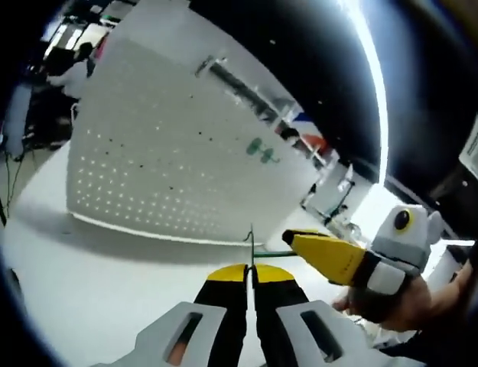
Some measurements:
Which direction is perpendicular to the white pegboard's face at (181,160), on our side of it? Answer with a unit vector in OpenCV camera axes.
x=0.45, y=0.51, z=-0.73
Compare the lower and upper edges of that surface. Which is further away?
The lower edge.
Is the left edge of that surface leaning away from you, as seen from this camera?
No.
